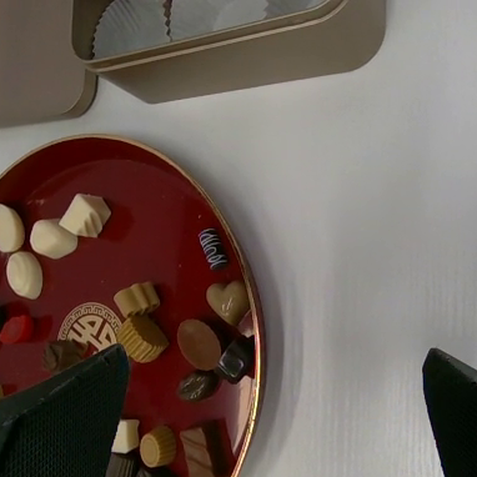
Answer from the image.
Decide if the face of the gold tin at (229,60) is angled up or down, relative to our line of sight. Down.
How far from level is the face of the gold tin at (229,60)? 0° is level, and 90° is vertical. 89 deg.
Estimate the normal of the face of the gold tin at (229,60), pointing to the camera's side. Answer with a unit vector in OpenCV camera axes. [-0.05, 0.99, -0.15]
